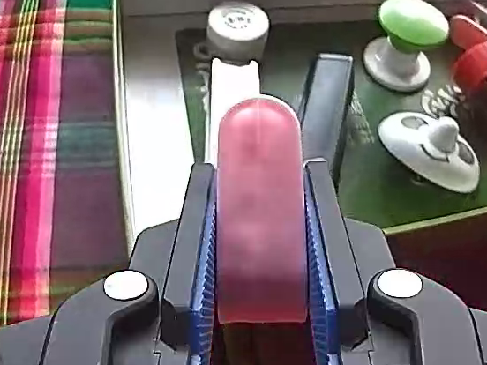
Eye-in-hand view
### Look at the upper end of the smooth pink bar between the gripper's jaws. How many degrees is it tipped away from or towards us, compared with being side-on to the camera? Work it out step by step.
Ends: upper (x=260, y=95); lower (x=259, y=323)
Axis, lower to upper (right, down, forward): x=0.02, y=-0.97, z=0.26
Result: 13° away from us

